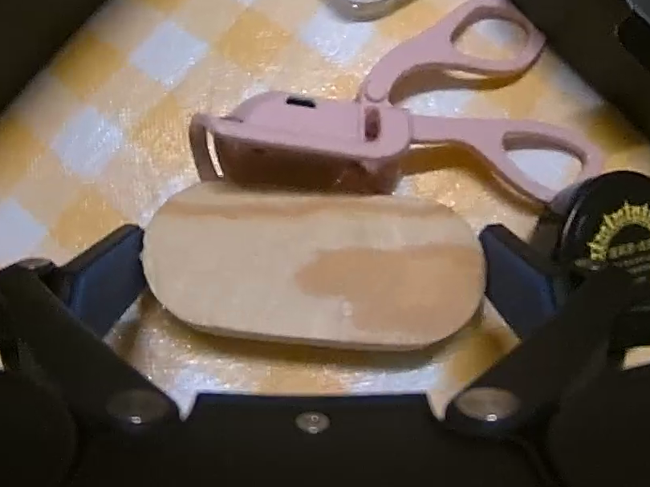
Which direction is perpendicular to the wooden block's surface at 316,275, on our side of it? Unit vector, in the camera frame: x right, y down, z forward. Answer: (0.04, -0.16, -0.99)
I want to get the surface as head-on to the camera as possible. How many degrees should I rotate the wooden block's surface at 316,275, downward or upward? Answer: turn it 6 degrees down
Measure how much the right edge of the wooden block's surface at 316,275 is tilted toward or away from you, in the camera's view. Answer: 2 degrees away
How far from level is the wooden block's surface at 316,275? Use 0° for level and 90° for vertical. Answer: 4 degrees
